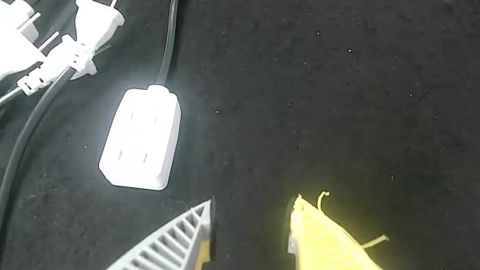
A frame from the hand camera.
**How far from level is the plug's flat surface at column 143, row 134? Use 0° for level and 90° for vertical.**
3°

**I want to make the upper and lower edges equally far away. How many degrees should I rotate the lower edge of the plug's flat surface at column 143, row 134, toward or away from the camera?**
Turn it 29° away from the camera

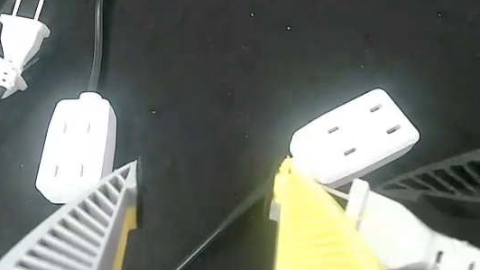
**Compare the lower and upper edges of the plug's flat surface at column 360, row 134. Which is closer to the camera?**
Lower

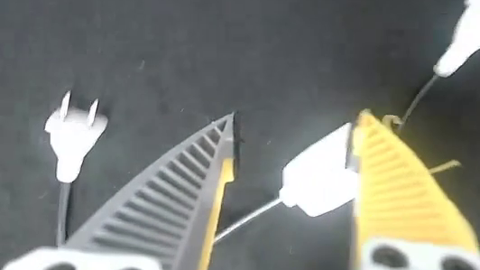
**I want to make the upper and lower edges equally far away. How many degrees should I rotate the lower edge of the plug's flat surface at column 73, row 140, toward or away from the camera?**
Turn it 36° toward the camera

